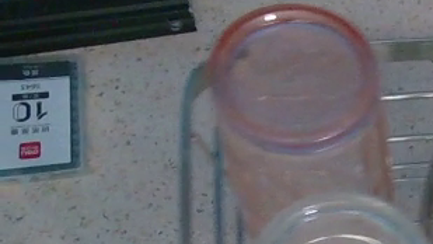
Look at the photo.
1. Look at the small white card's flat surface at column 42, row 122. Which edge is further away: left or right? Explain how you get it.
Normal (right, down, forward): (-0.22, -0.58, -0.78)
Result: the left edge
